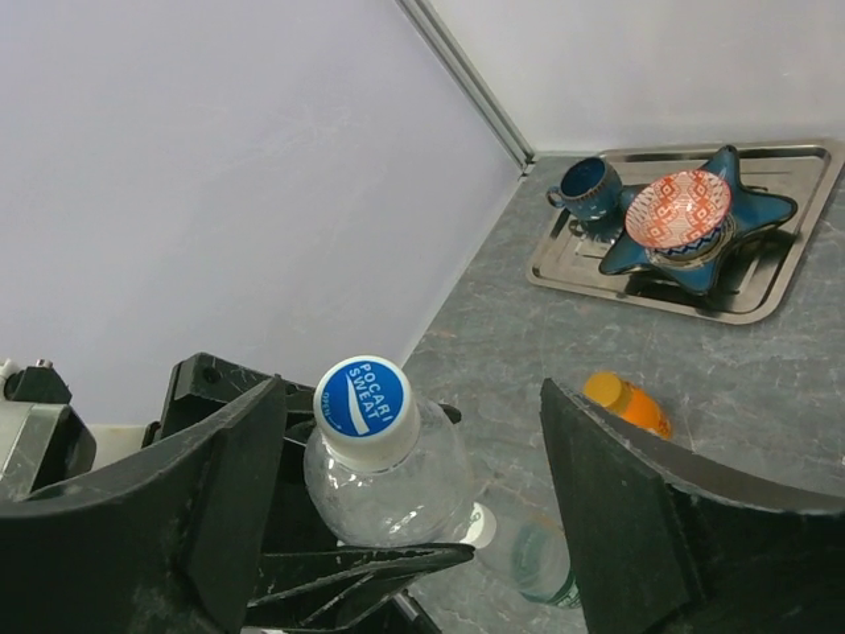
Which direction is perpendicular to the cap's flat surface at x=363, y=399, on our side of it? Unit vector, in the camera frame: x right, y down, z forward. [0.04, -0.47, -0.88]
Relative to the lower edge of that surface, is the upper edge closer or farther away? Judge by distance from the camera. Farther away.
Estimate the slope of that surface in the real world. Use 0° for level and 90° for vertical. 42 deg.
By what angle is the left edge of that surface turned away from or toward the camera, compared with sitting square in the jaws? 2 deg toward the camera.
